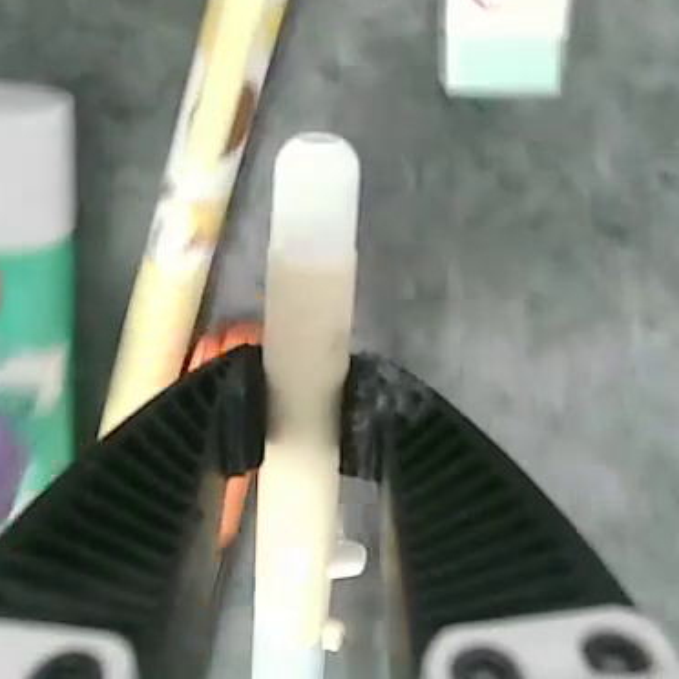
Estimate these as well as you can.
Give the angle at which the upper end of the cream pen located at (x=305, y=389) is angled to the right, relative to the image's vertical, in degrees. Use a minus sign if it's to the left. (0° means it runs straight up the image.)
2
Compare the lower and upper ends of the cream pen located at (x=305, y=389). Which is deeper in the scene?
Lower
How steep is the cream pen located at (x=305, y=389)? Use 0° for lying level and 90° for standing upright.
8 degrees
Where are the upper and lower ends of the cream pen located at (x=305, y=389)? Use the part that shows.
(x=315, y=133) and (x=294, y=678)
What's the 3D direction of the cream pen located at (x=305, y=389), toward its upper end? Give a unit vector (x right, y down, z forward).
[0.04, -0.94, -0.35]
